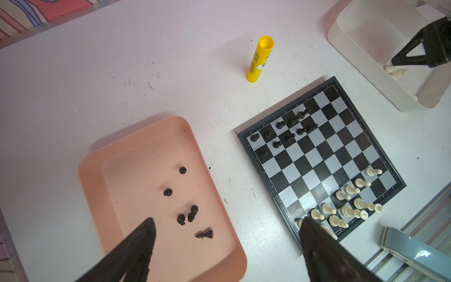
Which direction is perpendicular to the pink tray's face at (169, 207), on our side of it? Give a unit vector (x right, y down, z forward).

[0.07, -0.16, -0.98]

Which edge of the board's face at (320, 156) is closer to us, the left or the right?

left

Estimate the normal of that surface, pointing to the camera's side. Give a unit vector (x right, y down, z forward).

[0.08, -0.17, -0.98]

